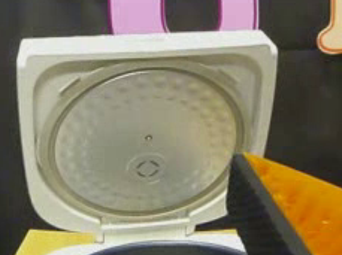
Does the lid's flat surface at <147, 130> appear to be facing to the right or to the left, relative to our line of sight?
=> right
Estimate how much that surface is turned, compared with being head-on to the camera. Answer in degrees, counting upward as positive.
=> -33
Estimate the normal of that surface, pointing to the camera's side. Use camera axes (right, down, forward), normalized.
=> [0.19, 0.53, -0.83]
